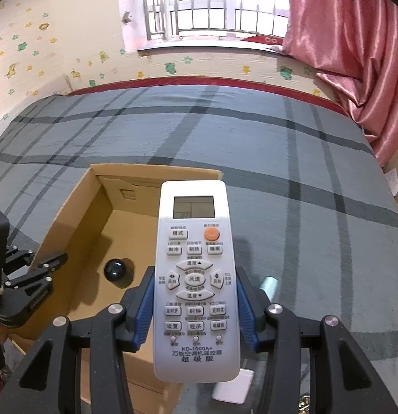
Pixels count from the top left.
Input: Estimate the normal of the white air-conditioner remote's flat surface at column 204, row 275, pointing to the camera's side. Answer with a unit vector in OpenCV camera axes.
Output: x=-0.02, y=-0.54, z=-0.84
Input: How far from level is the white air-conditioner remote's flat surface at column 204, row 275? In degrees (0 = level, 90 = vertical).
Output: 6 deg.
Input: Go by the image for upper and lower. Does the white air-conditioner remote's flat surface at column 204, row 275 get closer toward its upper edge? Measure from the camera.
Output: No.
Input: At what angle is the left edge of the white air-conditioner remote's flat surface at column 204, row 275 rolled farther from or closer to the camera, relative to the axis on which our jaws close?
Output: Farther from the camera by 2 deg.
